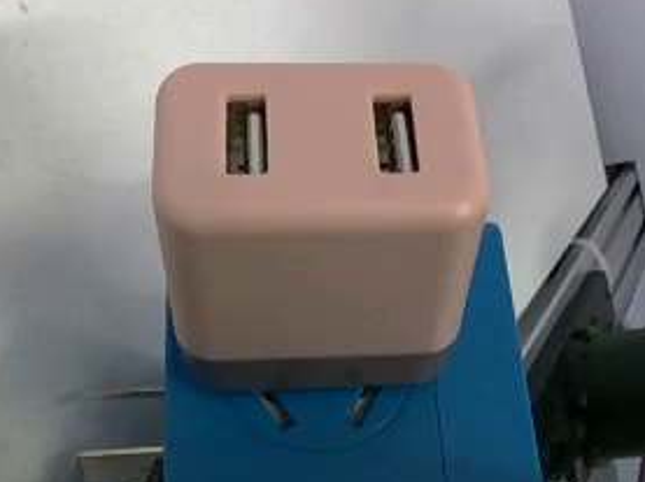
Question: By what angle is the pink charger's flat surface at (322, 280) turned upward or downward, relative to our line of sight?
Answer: down by 53 degrees

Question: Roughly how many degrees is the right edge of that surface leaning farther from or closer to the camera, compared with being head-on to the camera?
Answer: farther by 6 degrees

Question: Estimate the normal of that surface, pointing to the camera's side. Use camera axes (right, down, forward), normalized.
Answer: [0.06, 0.78, -0.63]

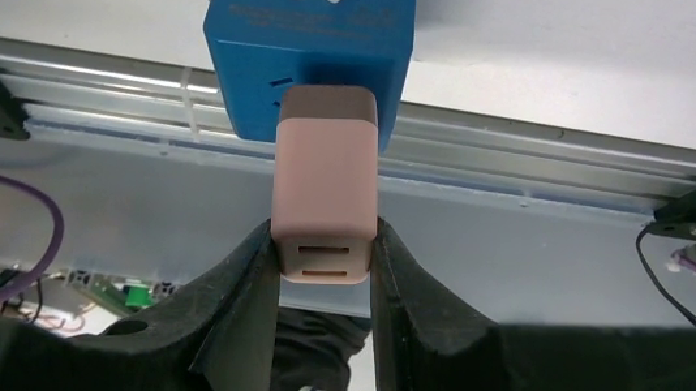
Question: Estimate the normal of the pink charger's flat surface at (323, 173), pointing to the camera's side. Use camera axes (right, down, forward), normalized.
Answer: [0.01, -0.20, -0.98]

